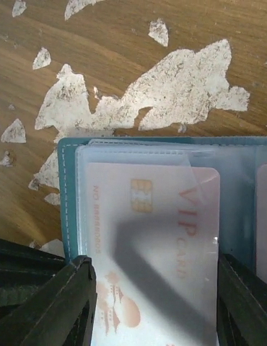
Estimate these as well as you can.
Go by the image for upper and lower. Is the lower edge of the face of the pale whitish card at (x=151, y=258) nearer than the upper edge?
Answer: No
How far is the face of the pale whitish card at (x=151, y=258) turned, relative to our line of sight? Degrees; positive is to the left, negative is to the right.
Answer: 31
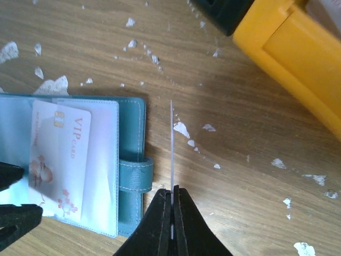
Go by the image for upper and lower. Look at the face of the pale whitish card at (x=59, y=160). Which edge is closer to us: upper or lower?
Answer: Upper
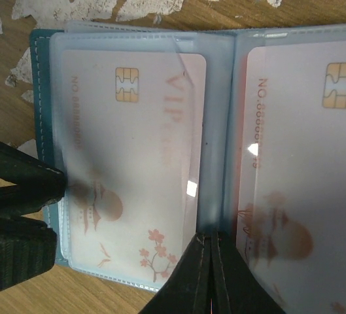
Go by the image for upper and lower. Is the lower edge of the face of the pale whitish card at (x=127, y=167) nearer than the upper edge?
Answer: No
